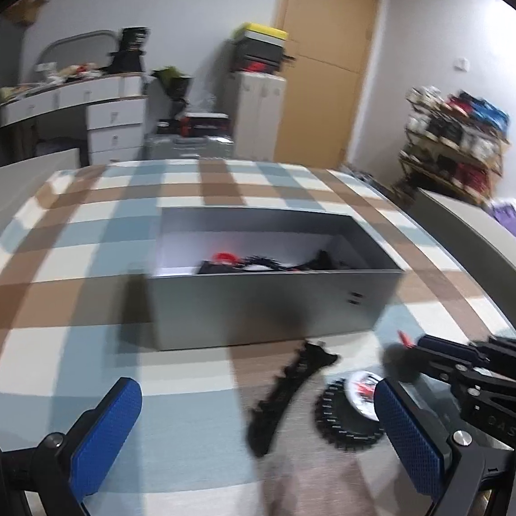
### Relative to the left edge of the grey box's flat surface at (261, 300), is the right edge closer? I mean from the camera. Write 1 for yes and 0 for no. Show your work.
Normal (right, down, forward): x=0.23, y=0.55, z=-0.80
Result: 0

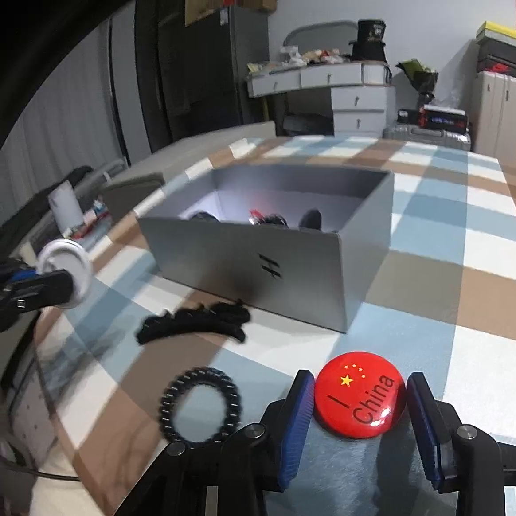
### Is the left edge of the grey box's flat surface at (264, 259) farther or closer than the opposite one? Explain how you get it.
Normal (right, down, forward): x=-0.57, y=0.56, z=-0.60
Result: Farther

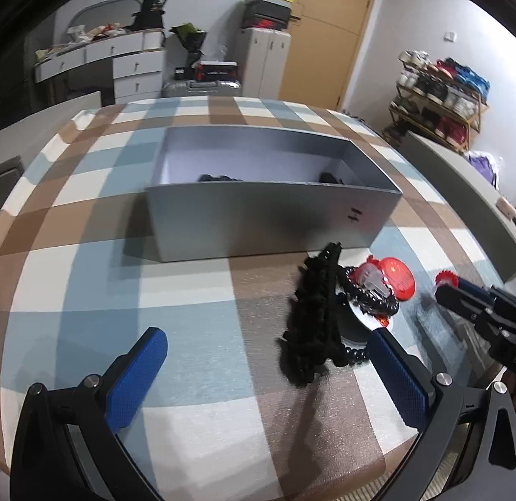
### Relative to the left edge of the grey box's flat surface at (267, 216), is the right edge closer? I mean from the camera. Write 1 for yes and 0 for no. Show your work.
Normal (right, down, forward): x=0.21, y=0.75, z=-0.63
Result: 0

